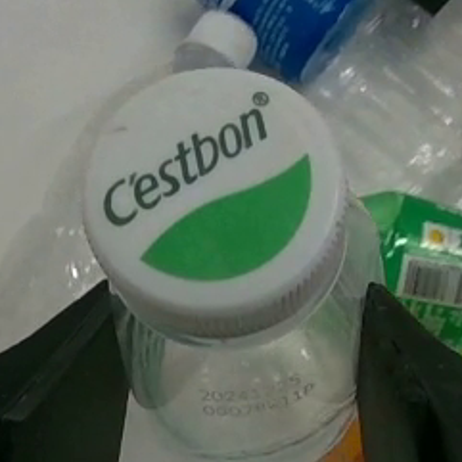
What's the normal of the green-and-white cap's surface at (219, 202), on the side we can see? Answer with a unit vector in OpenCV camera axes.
(-0.10, -0.30, -0.95)
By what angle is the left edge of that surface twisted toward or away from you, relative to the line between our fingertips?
Away by 3°
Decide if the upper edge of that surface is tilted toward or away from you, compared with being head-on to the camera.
Away
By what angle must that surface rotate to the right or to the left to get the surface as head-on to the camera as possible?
Turn it right by 7°
